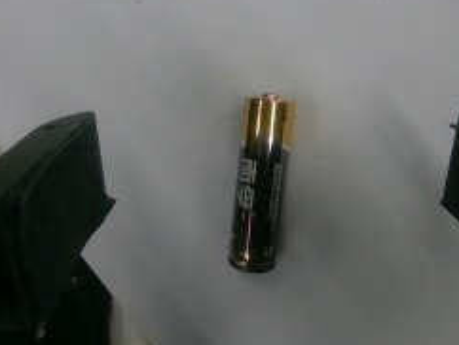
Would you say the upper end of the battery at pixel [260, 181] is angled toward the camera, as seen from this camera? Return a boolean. true
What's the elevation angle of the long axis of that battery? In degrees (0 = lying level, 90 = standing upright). 2°
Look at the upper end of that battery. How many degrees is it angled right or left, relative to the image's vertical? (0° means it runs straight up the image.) right by 6°
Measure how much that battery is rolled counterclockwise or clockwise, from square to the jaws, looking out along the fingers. clockwise by 5°
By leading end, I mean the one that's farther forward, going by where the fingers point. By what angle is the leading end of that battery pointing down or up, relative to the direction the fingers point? up by 75°
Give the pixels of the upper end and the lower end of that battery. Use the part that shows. [269, 93] and [251, 272]
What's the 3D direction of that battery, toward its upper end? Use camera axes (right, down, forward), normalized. x=0.09, y=-0.99, z=-0.13
